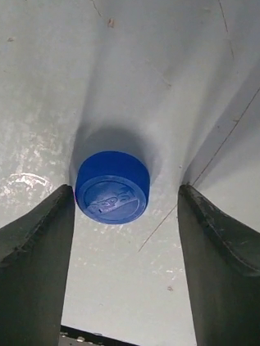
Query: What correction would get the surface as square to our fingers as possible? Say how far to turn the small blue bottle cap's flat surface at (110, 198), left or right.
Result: Turn it right by 2°.
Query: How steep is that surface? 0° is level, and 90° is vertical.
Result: 3°.
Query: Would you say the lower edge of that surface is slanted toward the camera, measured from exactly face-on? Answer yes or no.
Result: No.
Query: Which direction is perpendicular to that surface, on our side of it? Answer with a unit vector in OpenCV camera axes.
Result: (-0.04, 0.61, -0.79)
